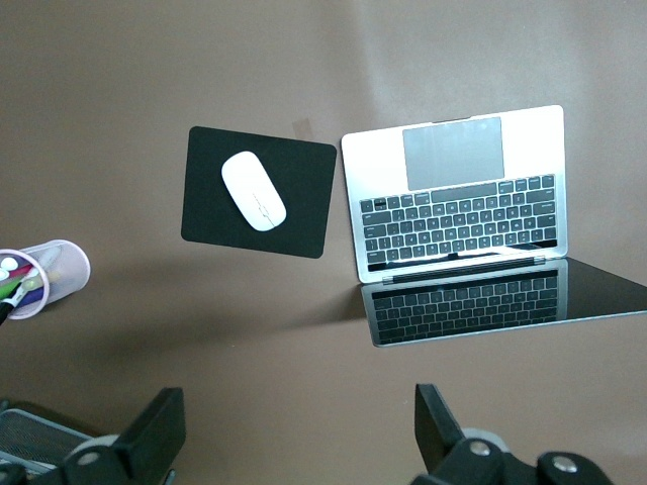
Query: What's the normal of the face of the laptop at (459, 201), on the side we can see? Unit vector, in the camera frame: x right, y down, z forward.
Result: x=-0.01, y=0.16, z=-0.99
